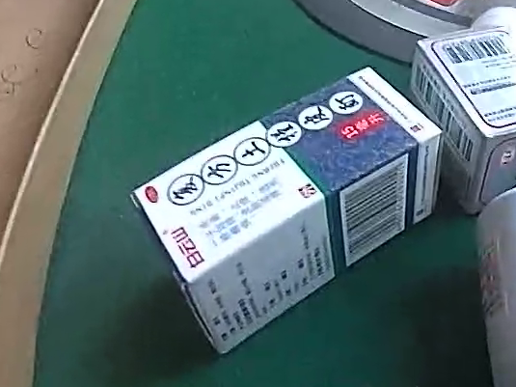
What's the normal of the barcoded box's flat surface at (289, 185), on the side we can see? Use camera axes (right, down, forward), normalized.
(-0.13, -0.64, -0.76)
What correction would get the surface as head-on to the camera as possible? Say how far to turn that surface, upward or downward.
Turn it downward by 40 deg.
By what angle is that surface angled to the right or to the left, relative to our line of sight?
To the left by 6 deg.
